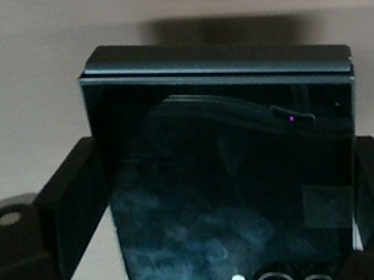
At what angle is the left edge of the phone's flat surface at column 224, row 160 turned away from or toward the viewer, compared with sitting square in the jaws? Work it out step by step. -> Normal (right, down, forward): (-0.21, 0.62, -0.76)
Line between the fingertips: (0.99, 0.01, -0.13)
Result: Away from the viewer by 6 deg
